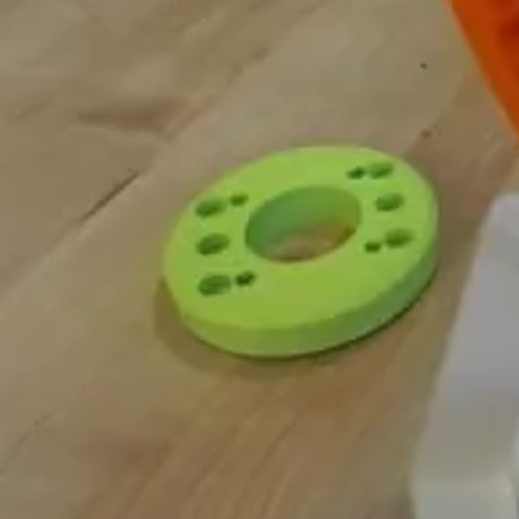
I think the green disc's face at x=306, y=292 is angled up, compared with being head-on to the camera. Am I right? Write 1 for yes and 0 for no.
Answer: 1
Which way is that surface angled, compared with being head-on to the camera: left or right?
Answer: left
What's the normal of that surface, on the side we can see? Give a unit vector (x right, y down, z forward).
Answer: [-0.21, -0.69, -0.70]
